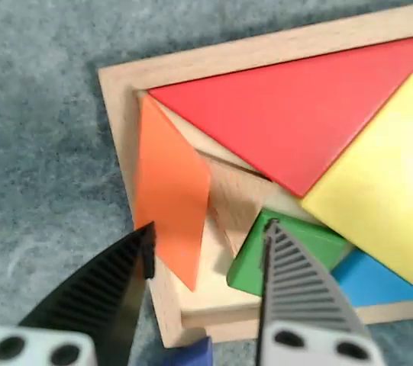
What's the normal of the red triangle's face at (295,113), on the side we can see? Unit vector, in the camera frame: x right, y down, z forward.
(0.08, 0.29, -0.95)
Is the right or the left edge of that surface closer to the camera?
left
